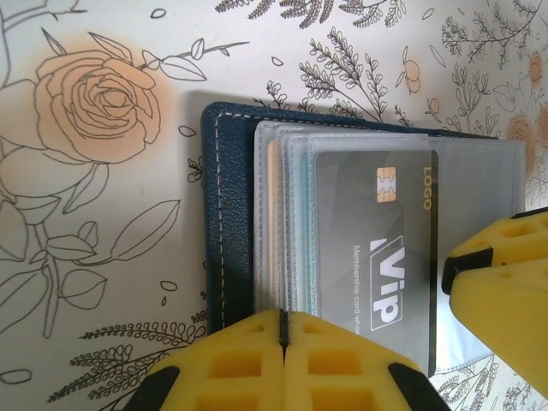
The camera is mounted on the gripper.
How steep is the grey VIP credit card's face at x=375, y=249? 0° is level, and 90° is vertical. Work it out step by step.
Normal (right, down, forward): x=0.49, y=0.06, z=-0.87
Up: x=0.53, y=0.00, z=-0.85
Result: 4 degrees
